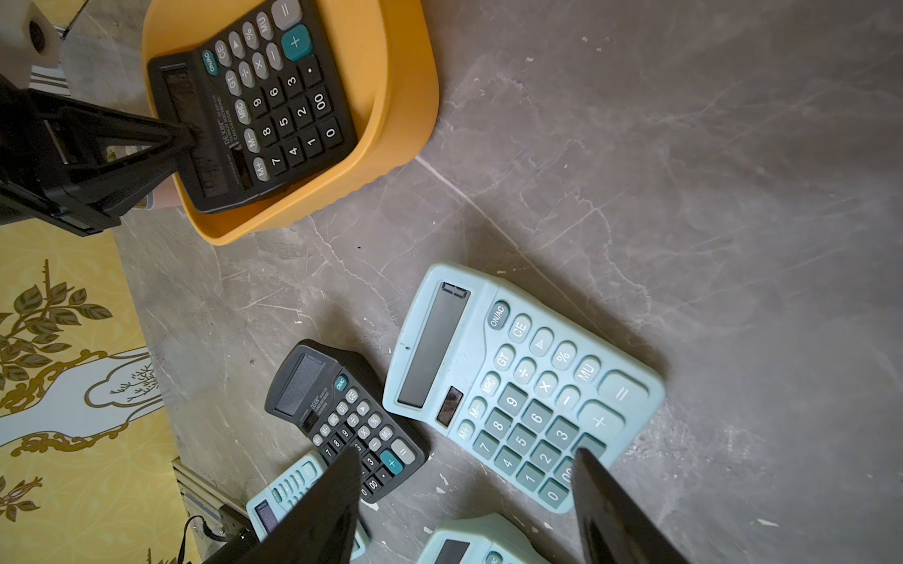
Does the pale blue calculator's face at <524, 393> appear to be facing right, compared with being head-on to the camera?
no
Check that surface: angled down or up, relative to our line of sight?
down
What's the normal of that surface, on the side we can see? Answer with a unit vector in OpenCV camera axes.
(-0.40, 0.27, -0.88)
